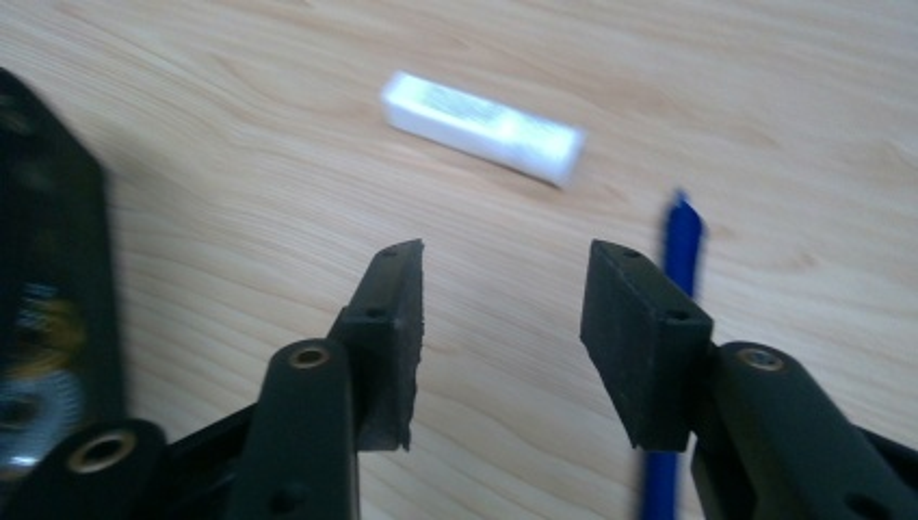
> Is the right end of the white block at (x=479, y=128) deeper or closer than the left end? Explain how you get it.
Ends: right (x=576, y=162); left (x=381, y=94)
Axis, left to right (right, down, forward): (0.88, 0.39, -0.28)
Result: closer
